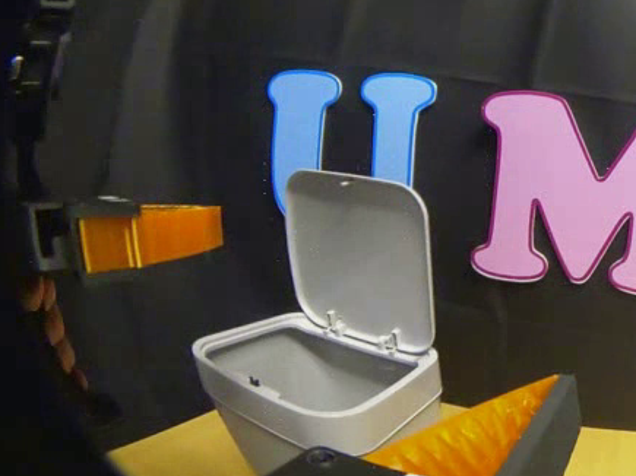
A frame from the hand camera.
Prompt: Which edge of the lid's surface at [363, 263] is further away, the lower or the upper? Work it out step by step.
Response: Normal (right, down, forward): (-0.71, 0.19, -0.68)
Result: Lower

